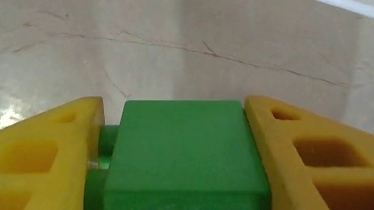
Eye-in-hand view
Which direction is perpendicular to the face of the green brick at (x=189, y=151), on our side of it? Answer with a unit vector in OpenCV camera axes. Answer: [0.04, -0.85, -0.53]
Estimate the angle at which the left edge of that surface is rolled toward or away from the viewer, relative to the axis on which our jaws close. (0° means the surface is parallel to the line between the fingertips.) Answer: Toward by 2°.
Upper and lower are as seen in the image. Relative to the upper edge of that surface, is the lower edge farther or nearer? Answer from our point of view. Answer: Nearer.
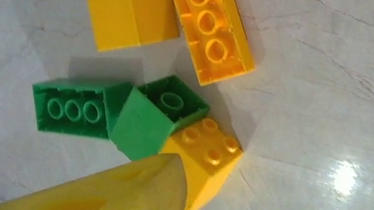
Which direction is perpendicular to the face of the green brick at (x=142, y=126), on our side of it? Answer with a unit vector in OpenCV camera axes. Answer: [-0.62, 0.28, -0.73]
